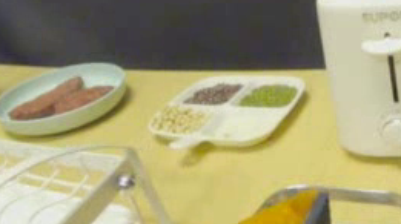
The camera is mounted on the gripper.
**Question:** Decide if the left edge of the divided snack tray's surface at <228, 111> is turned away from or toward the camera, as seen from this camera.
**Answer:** Away

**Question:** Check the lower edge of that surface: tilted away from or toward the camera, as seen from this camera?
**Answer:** Toward

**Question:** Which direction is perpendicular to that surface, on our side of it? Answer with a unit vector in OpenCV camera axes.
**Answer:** [-0.28, -0.87, -0.40]

